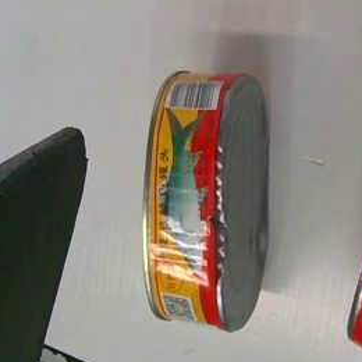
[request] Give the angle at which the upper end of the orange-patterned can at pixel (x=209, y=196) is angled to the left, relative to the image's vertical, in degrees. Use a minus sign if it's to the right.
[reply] -2
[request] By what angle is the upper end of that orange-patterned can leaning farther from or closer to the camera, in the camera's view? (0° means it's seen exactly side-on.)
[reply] 11° closer
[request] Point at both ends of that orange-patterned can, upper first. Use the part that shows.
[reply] (x=213, y=73) and (x=205, y=330)
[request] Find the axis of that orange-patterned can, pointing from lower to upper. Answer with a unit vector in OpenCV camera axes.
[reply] x=0.03, y=-0.99, z=-0.15
